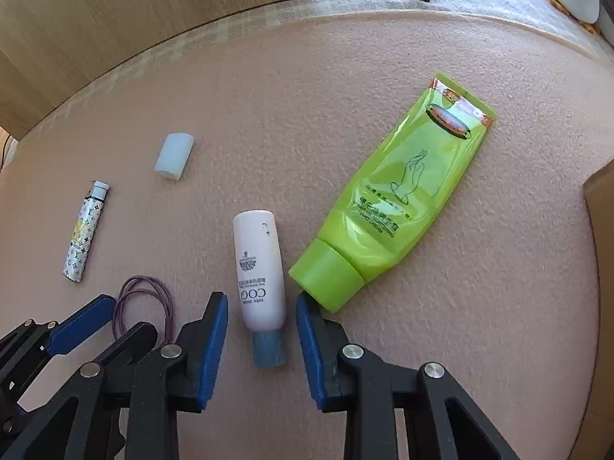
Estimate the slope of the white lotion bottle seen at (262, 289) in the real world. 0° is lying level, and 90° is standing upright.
7 deg
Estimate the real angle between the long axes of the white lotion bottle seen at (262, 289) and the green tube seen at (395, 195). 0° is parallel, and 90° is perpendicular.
50 deg
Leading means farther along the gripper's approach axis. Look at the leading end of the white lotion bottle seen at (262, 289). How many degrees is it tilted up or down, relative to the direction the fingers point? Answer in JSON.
{"direction": "up", "degrees": 66}
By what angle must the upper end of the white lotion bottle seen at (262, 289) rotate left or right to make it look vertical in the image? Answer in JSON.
{"turn": "right", "degrees": 6}
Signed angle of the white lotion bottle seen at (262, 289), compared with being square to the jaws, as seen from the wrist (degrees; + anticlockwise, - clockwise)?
6
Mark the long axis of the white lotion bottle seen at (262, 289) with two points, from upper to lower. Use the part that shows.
(254, 209) and (270, 368)
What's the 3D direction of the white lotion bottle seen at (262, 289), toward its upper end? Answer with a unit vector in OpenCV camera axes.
(-0.13, -0.98, 0.14)
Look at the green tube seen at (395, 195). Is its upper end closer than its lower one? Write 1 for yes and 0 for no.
0
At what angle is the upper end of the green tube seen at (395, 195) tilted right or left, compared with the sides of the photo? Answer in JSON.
{"direction": "right", "degrees": 38}
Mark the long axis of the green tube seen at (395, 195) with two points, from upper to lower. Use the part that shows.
(468, 89) and (308, 295)
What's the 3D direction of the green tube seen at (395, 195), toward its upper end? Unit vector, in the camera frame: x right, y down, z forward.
(0.67, -0.71, 0.21)
